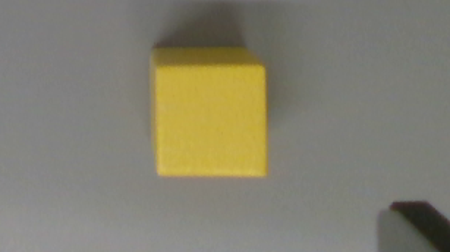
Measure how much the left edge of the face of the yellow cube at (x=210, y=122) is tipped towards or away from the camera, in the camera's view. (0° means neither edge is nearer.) 8° towards
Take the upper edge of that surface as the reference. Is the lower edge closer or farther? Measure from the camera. farther
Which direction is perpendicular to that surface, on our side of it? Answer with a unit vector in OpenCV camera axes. (0.15, 0.23, -0.96)
